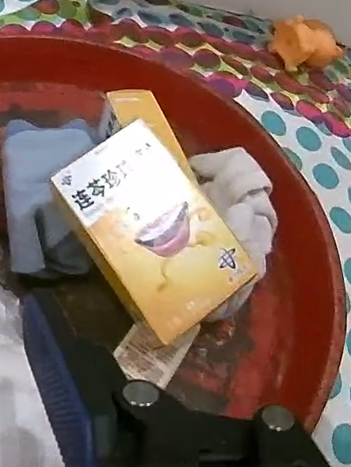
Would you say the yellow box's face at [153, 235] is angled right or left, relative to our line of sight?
right
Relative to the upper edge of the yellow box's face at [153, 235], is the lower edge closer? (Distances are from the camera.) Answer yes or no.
yes
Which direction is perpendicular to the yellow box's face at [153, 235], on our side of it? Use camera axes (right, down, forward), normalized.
[0.21, -0.30, -0.93]
